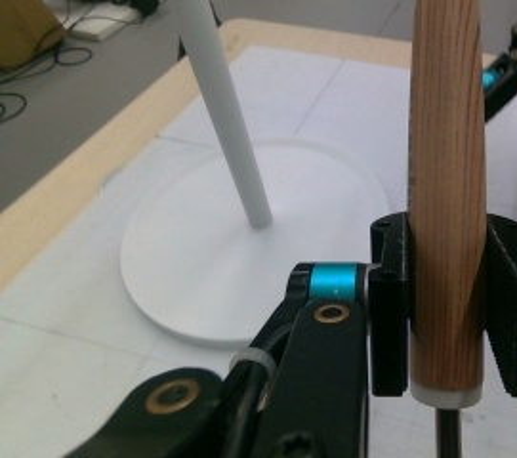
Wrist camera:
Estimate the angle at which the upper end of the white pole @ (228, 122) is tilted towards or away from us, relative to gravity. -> 1 degree towards
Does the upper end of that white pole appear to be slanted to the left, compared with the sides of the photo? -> yes
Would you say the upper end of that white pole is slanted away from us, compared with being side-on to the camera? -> no
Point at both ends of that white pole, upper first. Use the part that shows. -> (185, 0) and (264, 226)
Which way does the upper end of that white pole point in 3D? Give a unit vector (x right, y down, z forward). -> x=-0.22, y=-0.61, z=-0.76
